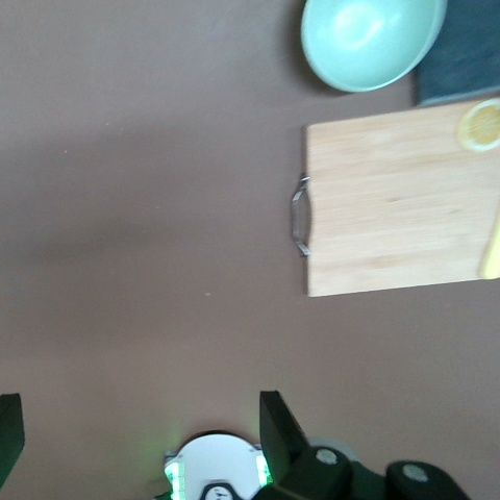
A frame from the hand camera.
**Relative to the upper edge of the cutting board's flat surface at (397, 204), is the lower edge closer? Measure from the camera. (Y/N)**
N

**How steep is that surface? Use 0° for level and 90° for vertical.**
0°.

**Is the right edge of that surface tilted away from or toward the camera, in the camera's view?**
Away.

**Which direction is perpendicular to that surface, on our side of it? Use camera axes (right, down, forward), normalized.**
(0.14, 0.39, -0.91)

